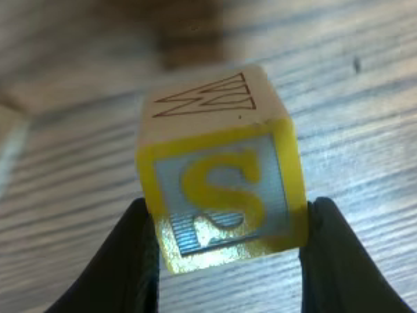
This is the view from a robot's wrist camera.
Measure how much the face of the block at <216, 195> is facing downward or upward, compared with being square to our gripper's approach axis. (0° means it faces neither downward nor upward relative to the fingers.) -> Up by 13 degrees
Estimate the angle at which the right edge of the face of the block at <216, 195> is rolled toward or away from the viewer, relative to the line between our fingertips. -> Away by 2 degrees
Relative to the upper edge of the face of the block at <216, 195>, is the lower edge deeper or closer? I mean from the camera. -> Deeper
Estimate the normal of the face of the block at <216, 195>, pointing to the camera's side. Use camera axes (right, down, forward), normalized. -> (0.01, 0.41, -0.91)
